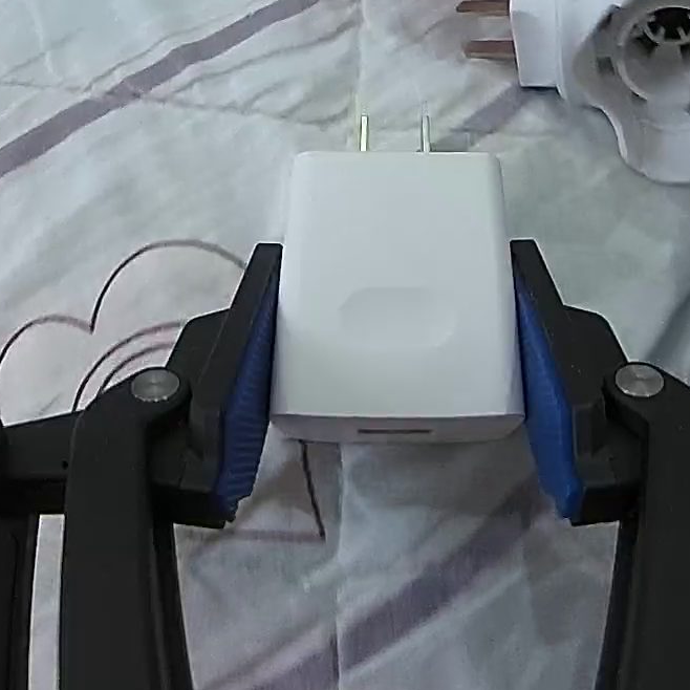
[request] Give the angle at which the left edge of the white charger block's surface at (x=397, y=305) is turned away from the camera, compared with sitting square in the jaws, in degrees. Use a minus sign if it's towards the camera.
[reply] 2
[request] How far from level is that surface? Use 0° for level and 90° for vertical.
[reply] 4 degrees.
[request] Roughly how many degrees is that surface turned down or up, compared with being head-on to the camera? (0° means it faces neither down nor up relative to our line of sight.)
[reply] 21 degrees up.
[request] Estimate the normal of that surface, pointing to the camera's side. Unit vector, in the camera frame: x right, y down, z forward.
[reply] (-0.08, -0.29, -0.95)
